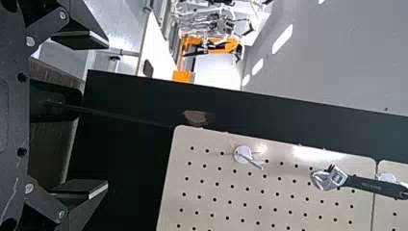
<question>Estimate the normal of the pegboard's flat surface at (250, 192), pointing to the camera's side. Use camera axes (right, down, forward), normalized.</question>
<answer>[0.01, -0.09, -1.00]</answer>
